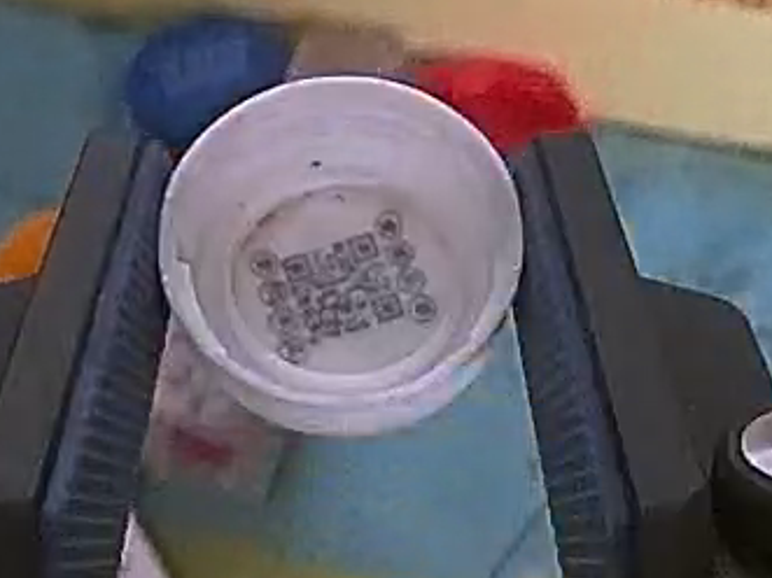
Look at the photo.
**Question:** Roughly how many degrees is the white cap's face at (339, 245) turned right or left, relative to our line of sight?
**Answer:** 8 degrees left

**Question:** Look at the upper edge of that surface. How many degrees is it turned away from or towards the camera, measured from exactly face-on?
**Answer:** 0 degrees

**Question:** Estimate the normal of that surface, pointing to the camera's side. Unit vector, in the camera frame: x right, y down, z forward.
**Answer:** (-0.10, 0.03, -0.99)

